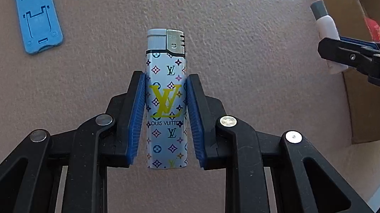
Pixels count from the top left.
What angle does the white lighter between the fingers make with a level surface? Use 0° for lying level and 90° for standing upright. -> 6 degrees
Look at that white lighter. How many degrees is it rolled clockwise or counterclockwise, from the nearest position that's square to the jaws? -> 0 degrees
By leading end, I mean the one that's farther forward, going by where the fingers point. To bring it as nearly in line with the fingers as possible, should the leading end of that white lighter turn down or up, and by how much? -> turn it down by 52 degrees
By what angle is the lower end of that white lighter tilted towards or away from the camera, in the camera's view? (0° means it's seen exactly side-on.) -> towards by 2 degrees
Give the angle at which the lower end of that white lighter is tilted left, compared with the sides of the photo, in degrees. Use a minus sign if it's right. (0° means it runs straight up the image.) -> 0
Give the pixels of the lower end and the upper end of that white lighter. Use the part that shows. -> 165,168 and 166,28
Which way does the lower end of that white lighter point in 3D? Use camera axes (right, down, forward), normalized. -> [0.02, 1.00, 0.00]
